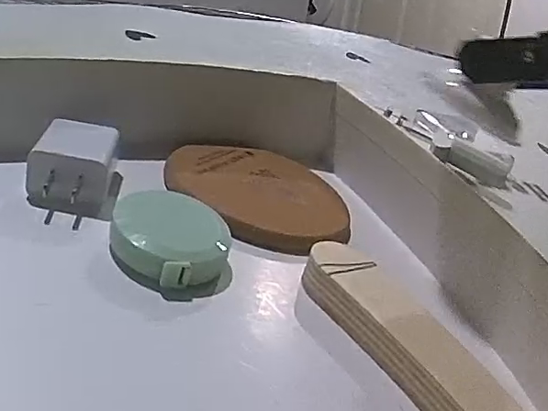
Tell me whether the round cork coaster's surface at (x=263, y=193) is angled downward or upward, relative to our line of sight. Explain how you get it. Normal (right, down, forward): (0.28, -0.86, -0.43)
Result: Up
